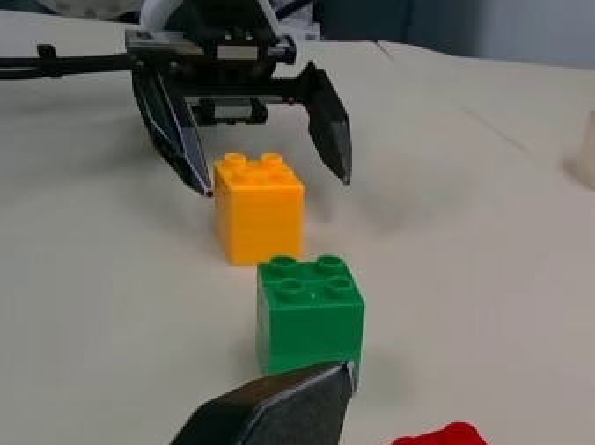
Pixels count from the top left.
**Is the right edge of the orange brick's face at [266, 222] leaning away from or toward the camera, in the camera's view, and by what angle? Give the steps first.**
Normal (right, down, forward): x=0.24, y=0.37, z=-0.90
Result: 13 degrees away from the camera

